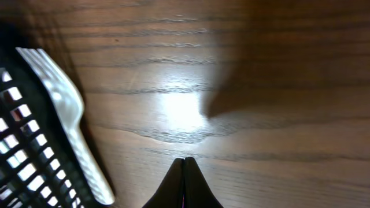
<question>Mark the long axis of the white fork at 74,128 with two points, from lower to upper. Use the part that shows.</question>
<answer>107,206 and 40,44</answer>
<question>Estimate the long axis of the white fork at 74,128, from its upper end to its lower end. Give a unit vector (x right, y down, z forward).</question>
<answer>[0.04, 0.87, 0.49]</answer>
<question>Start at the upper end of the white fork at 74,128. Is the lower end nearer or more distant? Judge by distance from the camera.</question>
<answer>more distant</answer>
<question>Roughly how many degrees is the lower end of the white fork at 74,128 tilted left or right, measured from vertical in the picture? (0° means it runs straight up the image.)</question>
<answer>right by 22°</answer>
